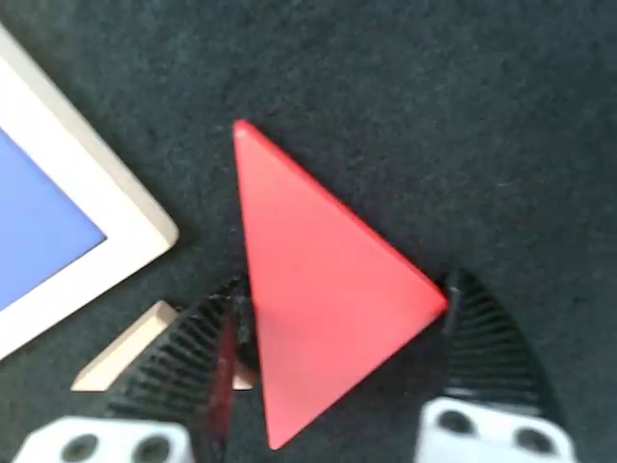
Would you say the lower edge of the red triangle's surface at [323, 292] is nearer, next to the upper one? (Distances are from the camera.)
nope
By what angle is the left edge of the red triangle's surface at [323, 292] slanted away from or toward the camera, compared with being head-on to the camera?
2° toward
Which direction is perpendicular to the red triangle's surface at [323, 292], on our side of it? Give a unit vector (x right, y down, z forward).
(0.00, 0.45, -0.89)
